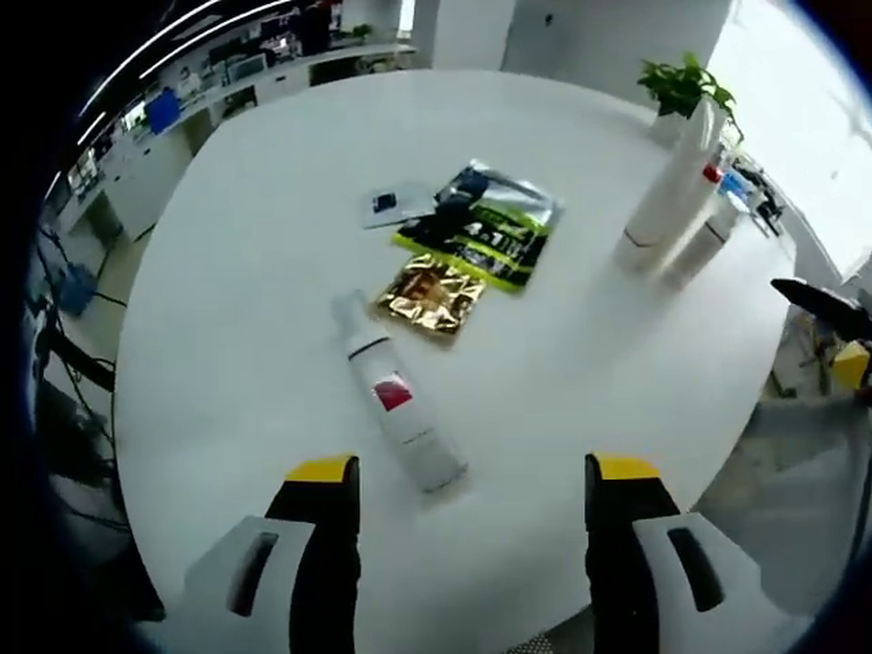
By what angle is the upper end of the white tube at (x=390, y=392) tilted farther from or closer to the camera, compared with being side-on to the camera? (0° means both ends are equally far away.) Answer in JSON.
{"direction": "farther", "degrees": 21}

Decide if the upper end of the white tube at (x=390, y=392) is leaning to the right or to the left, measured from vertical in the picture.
left

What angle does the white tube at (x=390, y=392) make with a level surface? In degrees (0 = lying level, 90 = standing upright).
0 degrees

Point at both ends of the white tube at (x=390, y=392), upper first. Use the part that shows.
(x=343, y=295) and (x=446, y=485)

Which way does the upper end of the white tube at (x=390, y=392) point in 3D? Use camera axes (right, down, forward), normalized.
[-0.50, -0.76, 0.42]

